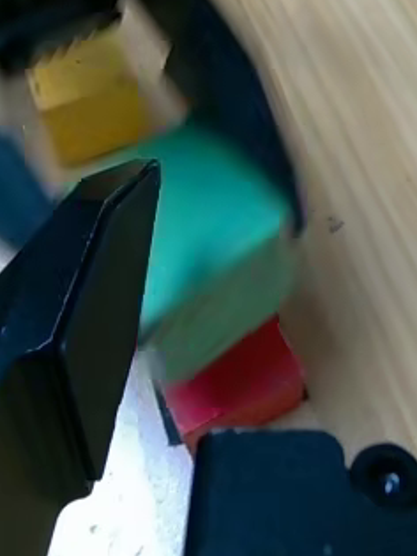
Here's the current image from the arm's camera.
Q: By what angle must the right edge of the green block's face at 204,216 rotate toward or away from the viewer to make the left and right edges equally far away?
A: turn it away from the viewer by 3 degrees
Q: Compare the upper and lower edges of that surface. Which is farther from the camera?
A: the upper edge
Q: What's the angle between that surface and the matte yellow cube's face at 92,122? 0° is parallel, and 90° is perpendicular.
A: 86 degrees
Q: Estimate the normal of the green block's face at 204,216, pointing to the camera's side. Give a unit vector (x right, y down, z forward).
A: [-0.04, -0.45, -0.89]
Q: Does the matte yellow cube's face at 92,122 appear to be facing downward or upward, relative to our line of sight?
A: downward
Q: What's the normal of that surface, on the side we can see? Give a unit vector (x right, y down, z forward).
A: [0.37, 0.78, -0.50]
